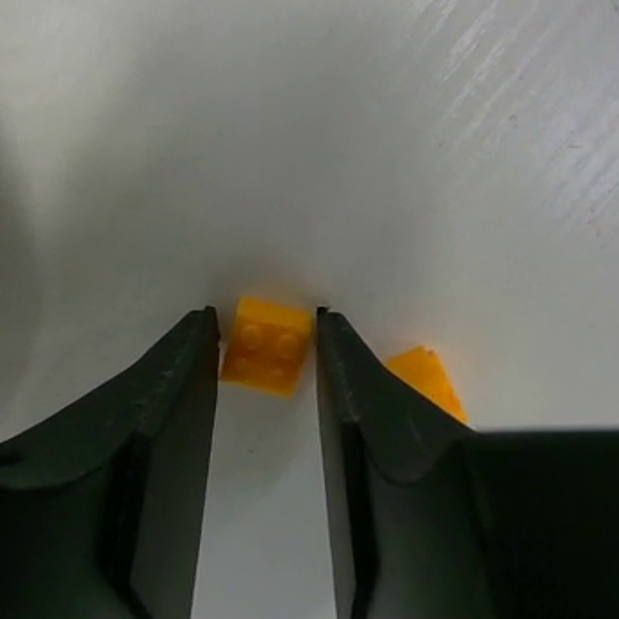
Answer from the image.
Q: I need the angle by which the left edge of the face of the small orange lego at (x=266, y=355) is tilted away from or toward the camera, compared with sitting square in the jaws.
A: toward by 2°
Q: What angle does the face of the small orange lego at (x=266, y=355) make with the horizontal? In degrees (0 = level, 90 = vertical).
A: 6°
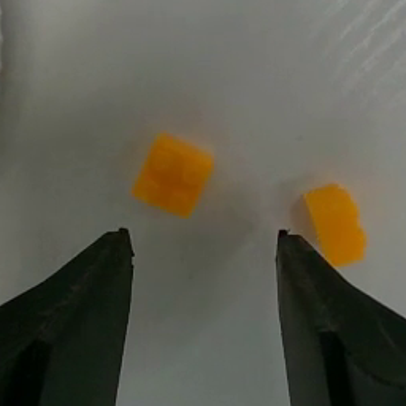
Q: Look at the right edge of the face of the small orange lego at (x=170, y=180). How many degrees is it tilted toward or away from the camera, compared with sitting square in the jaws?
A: toward by 3°
